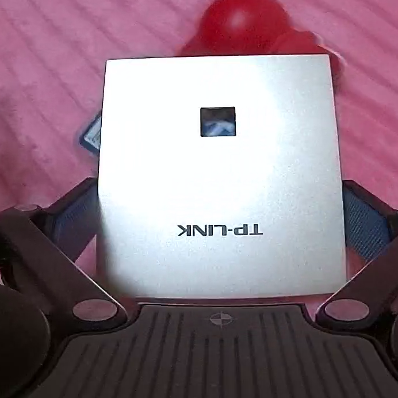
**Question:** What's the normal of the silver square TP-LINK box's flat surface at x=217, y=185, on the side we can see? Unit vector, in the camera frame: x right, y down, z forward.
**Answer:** [-0.08, -0.15, -0.98]

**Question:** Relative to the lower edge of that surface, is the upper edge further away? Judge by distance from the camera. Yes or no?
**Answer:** yes

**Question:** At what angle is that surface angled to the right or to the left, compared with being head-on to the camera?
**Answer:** 2 degrees left

